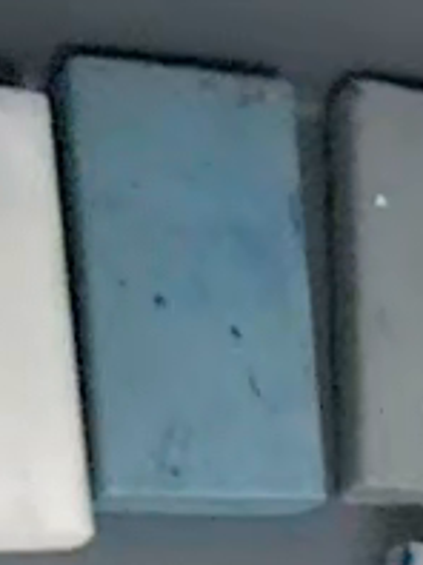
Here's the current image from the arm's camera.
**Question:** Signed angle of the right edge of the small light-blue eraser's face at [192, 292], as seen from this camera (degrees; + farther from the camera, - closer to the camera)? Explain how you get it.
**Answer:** Normal (right, down, forward): x=0.28, y=-0.28, z=-0.92
Result: 17

